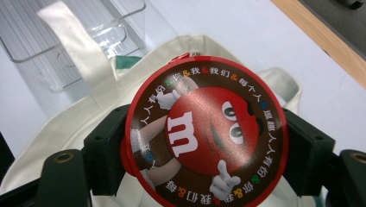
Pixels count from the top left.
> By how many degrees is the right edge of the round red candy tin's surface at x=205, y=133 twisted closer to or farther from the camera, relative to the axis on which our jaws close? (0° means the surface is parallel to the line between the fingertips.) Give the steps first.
Normal (right, down, forward): (0.03, -0.21, -0.98)
Line between the fingertips: (1.00, 0.01, 0.01)
Result: Farther from the camera by 1 degree
